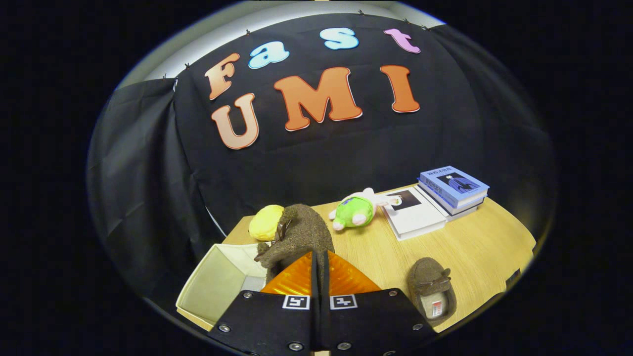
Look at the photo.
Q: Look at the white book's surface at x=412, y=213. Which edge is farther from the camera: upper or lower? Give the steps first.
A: Normal (right, down, forward): [-0.28, -0.90, -0.34]
Result: upper
